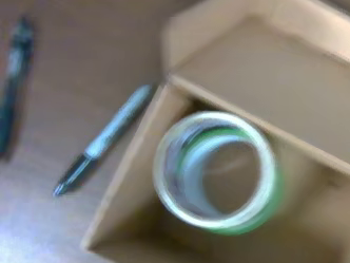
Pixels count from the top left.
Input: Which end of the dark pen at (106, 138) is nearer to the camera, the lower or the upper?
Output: The upper end.
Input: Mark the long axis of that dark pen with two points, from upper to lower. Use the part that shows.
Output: (151, 85) and (56, 196)
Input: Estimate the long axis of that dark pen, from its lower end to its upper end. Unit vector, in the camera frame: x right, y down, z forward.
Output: [0.61, -0.78, -0.14]
